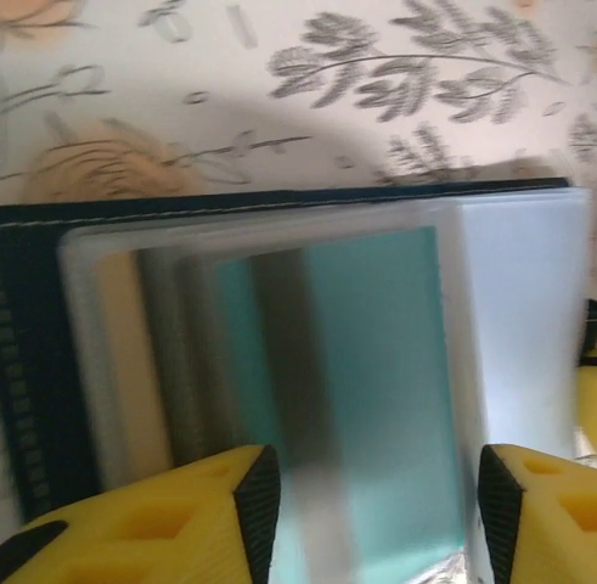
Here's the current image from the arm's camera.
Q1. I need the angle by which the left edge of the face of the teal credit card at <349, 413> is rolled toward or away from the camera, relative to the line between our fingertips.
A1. 31° toward

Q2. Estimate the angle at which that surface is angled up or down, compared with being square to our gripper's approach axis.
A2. 20° up

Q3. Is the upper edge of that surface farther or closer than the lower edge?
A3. Closer

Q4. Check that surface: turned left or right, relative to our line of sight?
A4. Right

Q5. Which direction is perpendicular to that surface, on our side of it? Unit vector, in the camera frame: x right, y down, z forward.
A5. (0.37, 0.07, -0.92)

